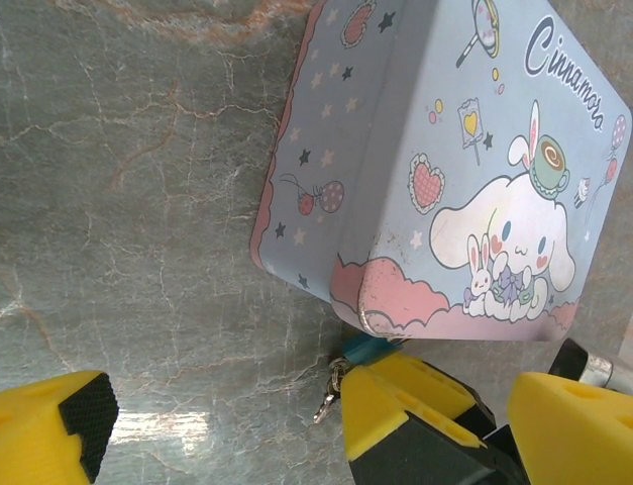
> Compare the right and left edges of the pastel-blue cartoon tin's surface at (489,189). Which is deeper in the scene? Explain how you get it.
Normal (right, down, forward): [0.58, 0.20, -0.79]
Result: Right.
